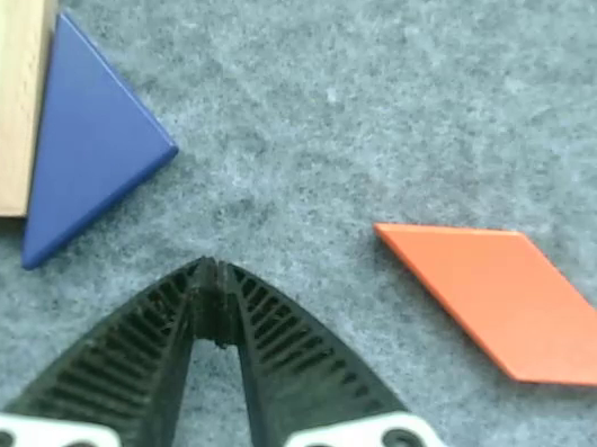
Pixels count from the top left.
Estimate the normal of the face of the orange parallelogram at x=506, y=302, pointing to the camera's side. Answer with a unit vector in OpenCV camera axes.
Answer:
(0.09, 0.00, -1.00)
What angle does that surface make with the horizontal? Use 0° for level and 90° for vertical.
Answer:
3°
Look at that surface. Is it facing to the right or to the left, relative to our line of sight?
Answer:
Right
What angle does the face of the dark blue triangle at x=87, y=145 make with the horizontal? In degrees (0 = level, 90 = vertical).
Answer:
2°
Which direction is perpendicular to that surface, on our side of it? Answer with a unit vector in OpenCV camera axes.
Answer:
(0.10, -0.06, -0.99)
